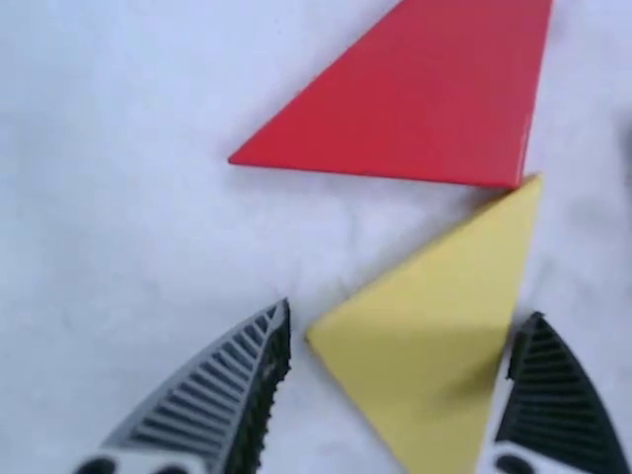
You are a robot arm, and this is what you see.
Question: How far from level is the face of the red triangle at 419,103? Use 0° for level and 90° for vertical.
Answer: 3°.

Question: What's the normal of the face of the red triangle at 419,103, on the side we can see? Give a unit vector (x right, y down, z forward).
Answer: x=-0.13, y=0.12, z=-0.98

